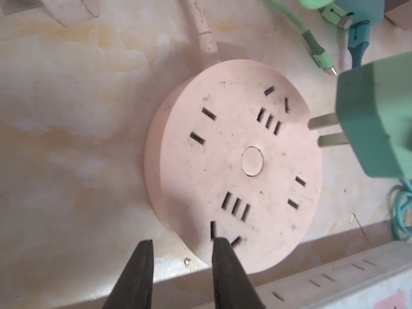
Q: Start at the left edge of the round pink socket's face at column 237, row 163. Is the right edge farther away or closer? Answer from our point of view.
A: farther away
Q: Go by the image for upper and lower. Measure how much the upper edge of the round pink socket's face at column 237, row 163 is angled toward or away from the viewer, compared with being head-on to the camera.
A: toward the viewer by 4°
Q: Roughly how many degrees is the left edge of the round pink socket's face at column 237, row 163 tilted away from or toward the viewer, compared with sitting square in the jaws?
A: toward the viewer by 22°
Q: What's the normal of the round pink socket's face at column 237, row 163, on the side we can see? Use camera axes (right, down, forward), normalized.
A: (0.47, 0.03, -0.88)
